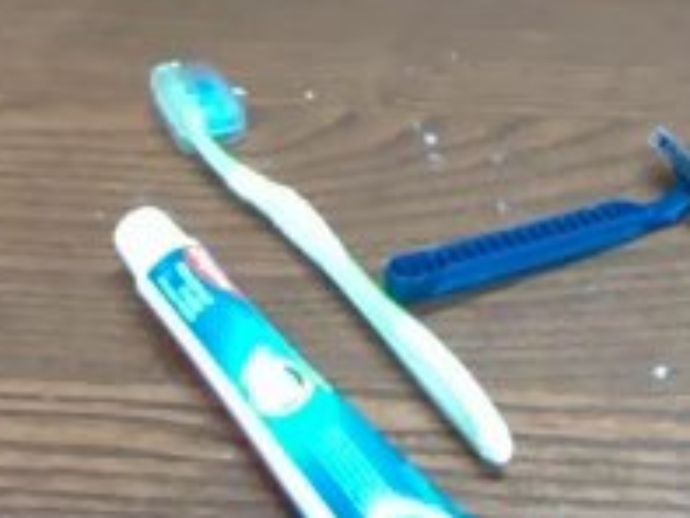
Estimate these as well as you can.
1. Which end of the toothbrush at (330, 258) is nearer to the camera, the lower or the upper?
Lower.
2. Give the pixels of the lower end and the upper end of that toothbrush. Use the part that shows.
(515, 453) and (152, 71)
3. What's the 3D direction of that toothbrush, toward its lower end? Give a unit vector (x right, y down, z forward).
x=0.56, y=0.56, z=-0.61
